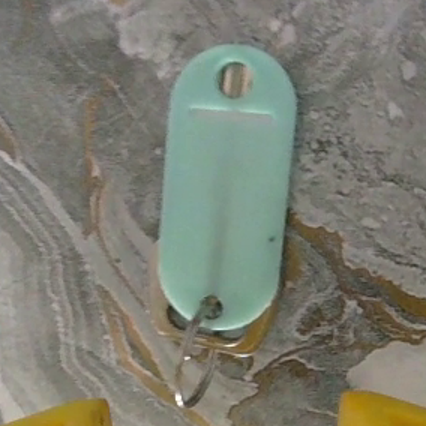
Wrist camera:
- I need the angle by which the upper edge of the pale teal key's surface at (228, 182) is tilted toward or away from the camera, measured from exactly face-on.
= 1 degree toward
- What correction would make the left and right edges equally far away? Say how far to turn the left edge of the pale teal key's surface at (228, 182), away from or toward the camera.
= turn it 13 degrees toward the camera
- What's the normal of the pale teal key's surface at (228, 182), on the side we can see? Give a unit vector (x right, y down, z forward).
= x=-0.26, y=0.07, z=-0.96
